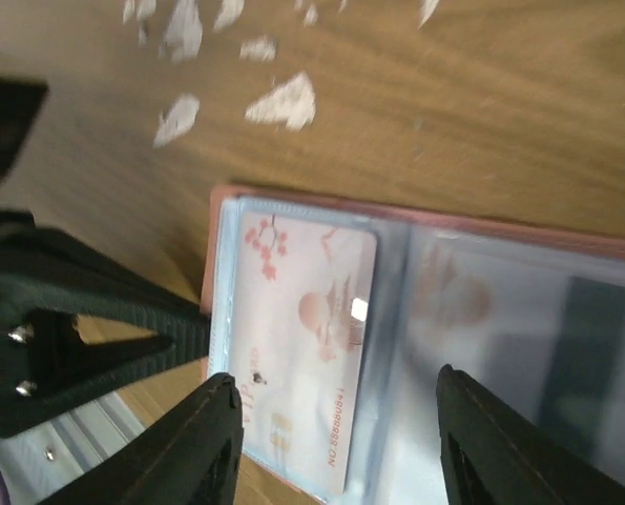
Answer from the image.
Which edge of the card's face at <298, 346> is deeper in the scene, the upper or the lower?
Lower
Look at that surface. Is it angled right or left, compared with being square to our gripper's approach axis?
Left
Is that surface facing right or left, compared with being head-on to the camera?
Left
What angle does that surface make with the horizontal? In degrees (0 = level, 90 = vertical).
6 degrees
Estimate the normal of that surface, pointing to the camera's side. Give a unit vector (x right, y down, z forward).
x=-0.55, y=0.10, z=-0.83
